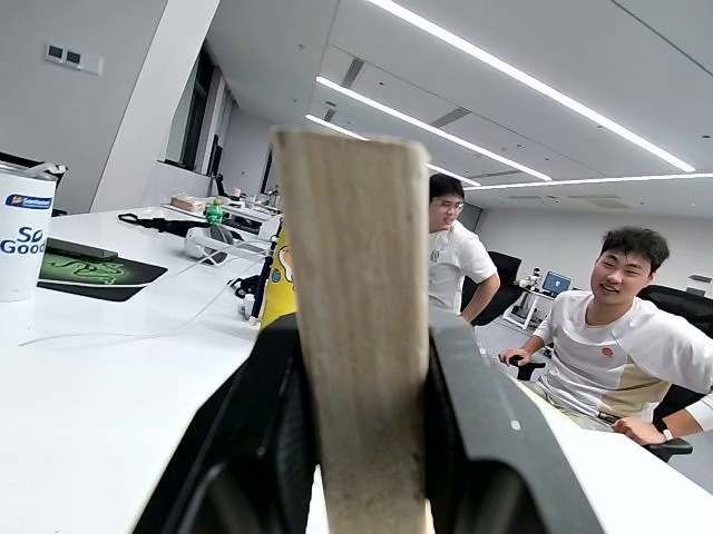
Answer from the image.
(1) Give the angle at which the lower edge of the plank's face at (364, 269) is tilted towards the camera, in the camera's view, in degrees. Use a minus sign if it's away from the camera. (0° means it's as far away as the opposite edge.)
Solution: -7
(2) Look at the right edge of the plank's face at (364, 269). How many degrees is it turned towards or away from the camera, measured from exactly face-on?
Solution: 0°.
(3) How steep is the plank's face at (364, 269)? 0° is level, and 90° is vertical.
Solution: 89°.
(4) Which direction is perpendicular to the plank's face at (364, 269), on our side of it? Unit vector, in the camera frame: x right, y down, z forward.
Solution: [-0.03, 0.12, -0.99]
